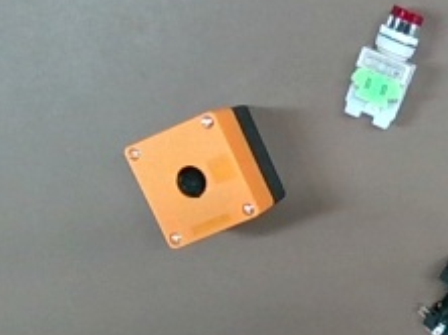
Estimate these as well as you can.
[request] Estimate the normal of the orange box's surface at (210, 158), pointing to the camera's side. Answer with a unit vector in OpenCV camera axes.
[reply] x=-0.35, y=0.16, z=-0.92
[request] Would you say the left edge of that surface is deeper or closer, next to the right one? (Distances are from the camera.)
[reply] deeper
